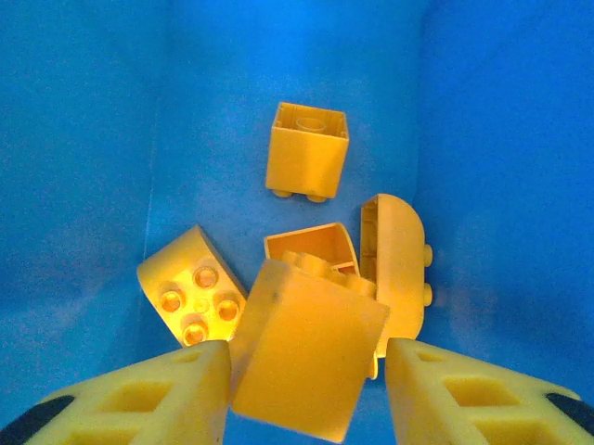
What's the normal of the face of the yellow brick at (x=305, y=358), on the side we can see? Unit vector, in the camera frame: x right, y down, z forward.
[0.09, -0.05, -0.99]
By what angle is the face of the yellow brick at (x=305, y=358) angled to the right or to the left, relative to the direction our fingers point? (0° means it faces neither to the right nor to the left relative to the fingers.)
8 degrees to the right
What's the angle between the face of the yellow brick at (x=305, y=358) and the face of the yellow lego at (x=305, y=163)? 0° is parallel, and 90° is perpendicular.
38 degrees
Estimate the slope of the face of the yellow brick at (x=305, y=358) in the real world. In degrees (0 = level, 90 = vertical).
3 degrees
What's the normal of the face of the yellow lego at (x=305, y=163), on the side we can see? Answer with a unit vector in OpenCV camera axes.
[-0.07, 0.56, -0.83]
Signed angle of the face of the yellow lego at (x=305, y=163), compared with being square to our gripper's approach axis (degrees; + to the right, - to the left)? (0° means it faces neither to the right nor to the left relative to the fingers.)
-3
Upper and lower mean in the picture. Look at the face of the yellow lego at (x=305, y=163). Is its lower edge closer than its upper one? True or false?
false
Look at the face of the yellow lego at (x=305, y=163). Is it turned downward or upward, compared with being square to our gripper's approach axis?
downward
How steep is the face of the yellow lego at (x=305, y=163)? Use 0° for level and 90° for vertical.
40 degrees
